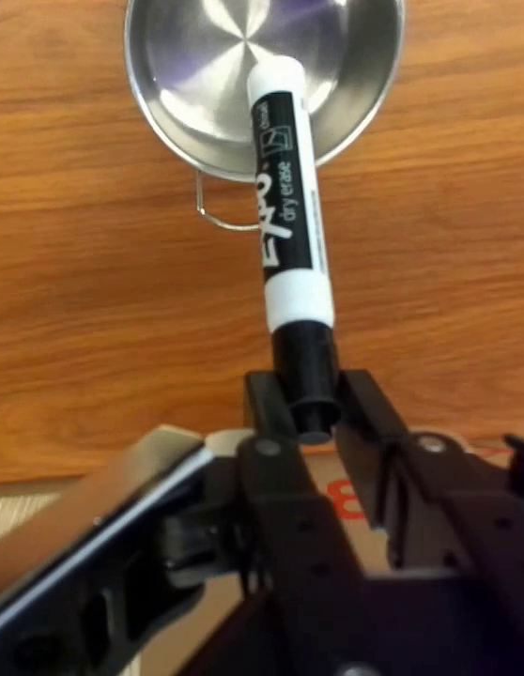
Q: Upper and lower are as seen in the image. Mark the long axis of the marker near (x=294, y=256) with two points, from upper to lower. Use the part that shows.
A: (x=273, y=57) and (x=315, y=443)
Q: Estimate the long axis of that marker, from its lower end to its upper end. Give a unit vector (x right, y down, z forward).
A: (-0.07, -0.90, 0.43)
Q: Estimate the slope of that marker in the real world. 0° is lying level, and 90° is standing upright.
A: 50 degrees
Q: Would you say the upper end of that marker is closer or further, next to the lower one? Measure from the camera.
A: further
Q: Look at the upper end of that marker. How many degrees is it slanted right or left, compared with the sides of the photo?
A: 6 degrees left
